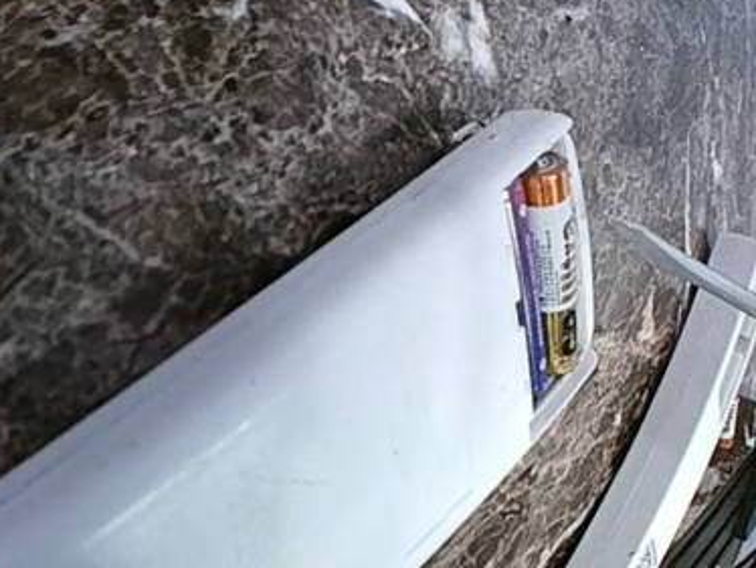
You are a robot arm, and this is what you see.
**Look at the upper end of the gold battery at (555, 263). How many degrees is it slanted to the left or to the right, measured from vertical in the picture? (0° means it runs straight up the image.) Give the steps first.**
Ends: upper (541, 153); lower (562, 374)
Result: to the left by 5 degrees

